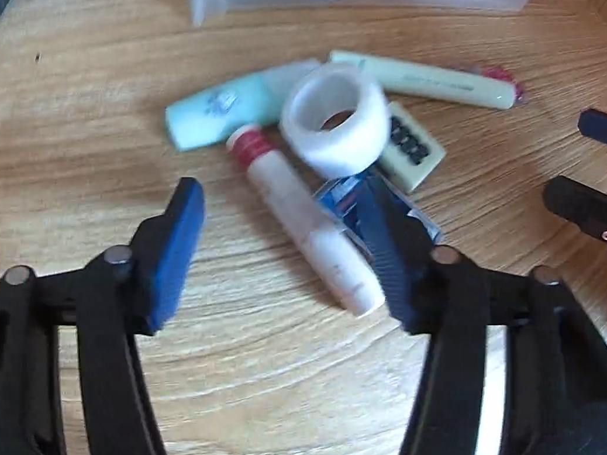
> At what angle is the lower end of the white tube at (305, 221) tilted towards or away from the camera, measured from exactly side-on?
5 degrees towards the camera
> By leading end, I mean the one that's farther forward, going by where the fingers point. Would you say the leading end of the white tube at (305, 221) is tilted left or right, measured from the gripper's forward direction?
Left
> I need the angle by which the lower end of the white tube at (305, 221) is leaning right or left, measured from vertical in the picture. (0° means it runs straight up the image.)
38 degrees right
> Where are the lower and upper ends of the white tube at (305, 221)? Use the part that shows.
(375, 309) and (237, 130)
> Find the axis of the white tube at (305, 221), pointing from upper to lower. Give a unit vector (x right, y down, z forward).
[0.60, 0.80, -0.07]
